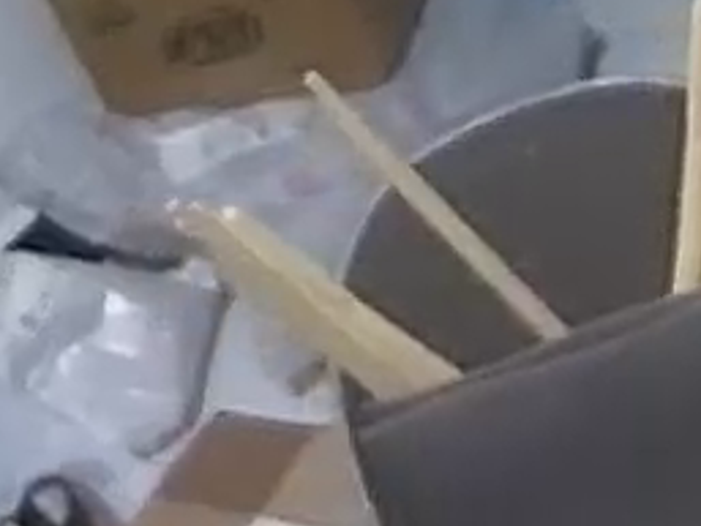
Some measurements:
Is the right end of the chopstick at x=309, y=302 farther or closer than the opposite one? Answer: farther
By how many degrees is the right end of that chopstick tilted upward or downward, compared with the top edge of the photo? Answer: 37 deg down
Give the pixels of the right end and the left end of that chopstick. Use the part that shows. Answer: x=441, y=397 and x=179, y=203
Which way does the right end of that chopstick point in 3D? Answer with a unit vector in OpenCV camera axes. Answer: x=0.72, y=0.57, z=0.39
